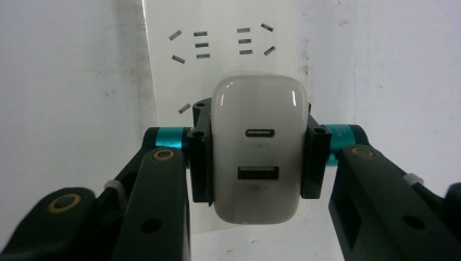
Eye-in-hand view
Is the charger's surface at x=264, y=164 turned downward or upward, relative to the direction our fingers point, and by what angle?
Up by 5 degrees.
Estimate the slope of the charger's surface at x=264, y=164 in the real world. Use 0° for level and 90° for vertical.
10 degrees.
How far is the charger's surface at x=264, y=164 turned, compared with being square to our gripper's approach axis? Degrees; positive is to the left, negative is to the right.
-2
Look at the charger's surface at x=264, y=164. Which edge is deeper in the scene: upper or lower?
Lower.
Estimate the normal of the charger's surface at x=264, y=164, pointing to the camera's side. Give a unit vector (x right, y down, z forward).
x=0.03, y=0.23, z=-0.97
